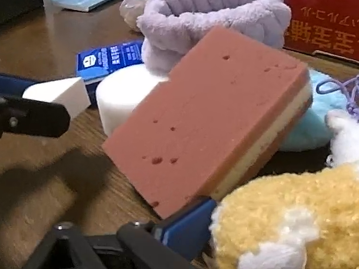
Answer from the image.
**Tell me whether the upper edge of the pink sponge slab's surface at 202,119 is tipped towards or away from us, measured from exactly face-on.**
Away.

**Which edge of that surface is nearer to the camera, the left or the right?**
Right.

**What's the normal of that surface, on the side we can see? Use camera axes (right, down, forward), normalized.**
[-0.40, -0.50, -0.77]

